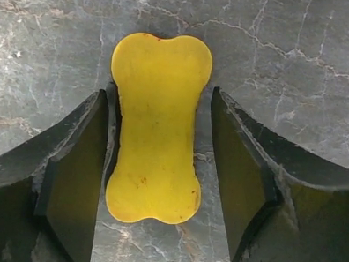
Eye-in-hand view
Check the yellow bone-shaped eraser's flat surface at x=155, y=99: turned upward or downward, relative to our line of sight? Down
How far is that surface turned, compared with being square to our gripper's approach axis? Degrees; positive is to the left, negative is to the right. -5
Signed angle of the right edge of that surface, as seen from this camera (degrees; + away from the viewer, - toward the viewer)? 3
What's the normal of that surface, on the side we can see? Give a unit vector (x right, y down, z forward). [0.09, 0.34, -0.94]
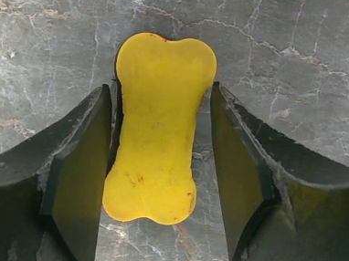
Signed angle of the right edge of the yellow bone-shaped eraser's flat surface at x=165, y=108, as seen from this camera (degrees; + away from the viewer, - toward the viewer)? 5
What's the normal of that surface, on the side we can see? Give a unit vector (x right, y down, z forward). [0.11, 0.24, -0.96]
